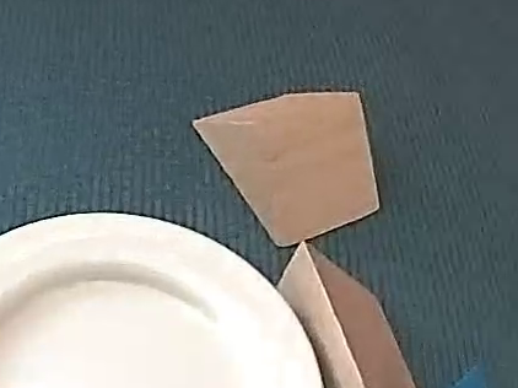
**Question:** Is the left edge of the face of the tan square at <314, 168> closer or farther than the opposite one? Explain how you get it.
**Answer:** Normal (right, down, forward): (0.49, 0.15, -0.86)
Result: closer

